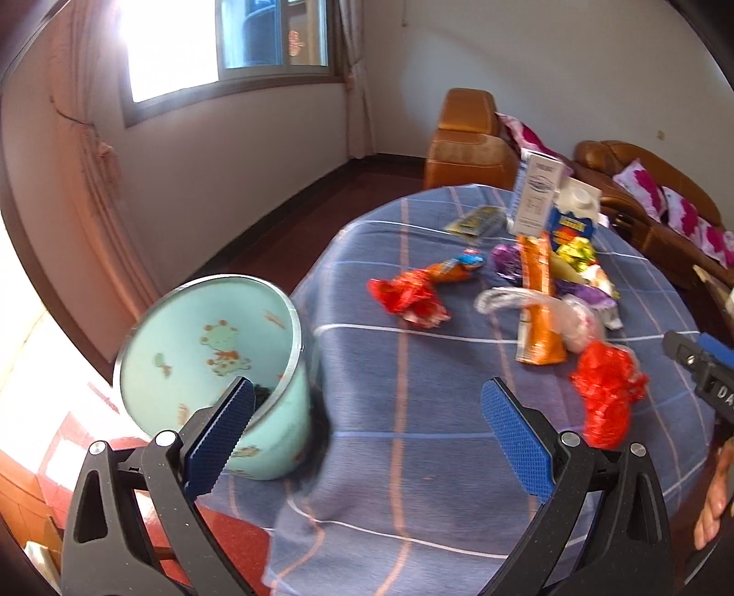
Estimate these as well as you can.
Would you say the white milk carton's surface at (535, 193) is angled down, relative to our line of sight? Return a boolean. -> True
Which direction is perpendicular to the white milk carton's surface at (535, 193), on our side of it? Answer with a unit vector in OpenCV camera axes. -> (-0.28, 0.64, -0.72)
